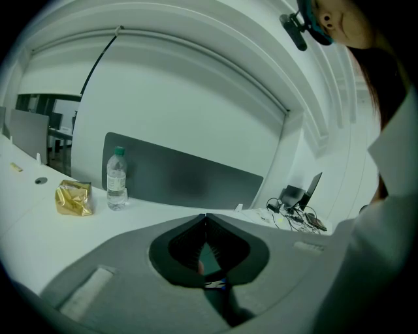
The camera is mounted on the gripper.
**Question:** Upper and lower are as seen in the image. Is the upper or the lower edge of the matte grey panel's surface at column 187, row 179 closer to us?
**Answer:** upper

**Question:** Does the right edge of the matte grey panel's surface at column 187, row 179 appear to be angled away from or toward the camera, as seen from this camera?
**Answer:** away

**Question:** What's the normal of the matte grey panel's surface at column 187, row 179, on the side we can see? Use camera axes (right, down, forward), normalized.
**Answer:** [0.33, 0.31, -0.89]

